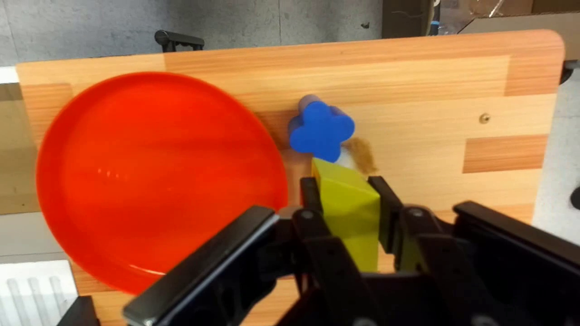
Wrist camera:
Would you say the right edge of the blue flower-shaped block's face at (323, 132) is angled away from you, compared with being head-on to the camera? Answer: Yes.
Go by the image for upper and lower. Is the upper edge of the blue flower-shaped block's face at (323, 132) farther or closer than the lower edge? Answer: Closer.
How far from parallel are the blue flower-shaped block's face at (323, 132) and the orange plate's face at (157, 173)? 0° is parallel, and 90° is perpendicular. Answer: 7°.
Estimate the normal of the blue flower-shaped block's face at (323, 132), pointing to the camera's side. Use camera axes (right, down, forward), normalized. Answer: [0.13, 0.30, -0.95]
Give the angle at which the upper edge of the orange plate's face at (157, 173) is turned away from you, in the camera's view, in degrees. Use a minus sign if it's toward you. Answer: -21
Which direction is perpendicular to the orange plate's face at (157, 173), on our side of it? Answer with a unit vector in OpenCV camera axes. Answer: [0.01, 0.30, -0.95]
